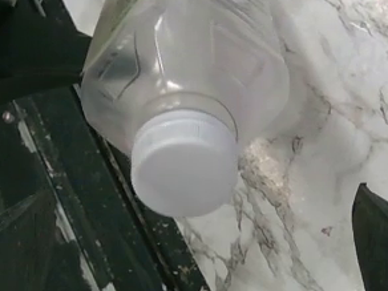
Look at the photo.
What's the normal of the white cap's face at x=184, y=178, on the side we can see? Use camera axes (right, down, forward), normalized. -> (0.06, 0.55, -0.84)
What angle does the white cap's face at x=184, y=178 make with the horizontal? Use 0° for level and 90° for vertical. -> 47°
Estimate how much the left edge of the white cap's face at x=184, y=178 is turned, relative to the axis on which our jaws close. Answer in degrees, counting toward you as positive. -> 6
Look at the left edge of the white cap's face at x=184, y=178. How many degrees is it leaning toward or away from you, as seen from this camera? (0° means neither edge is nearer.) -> Toward by 3°
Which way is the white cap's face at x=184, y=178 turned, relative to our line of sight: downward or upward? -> Down
